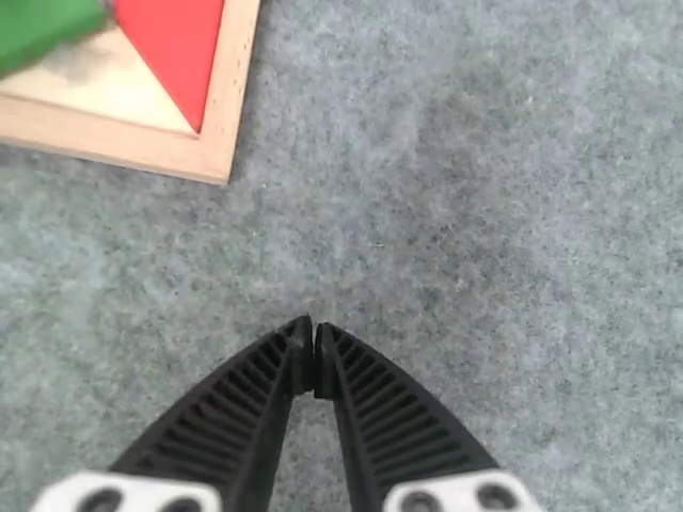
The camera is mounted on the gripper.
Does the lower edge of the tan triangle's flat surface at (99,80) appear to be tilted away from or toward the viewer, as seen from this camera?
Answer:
toward
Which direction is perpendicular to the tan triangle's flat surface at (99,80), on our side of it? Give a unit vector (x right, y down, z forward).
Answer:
x=0.25, y=-0.11, z=-0.96
